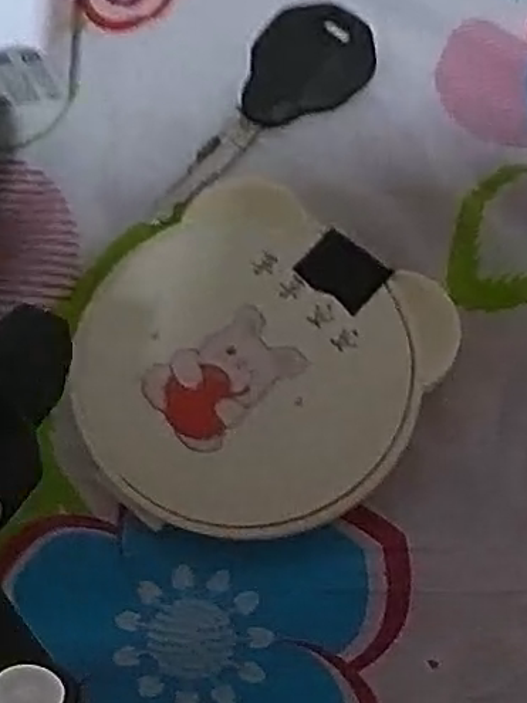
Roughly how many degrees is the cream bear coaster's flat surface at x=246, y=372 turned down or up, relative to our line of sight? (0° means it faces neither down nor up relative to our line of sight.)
up by 14°
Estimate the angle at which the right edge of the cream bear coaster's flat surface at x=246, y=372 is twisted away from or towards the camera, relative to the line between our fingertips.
towards the camera by 5°
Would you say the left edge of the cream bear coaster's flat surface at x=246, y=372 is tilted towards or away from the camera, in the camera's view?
away from the camera
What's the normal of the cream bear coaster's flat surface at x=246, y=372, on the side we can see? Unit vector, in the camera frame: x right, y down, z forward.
x=-0.12, y=-0.26, z=-0.96
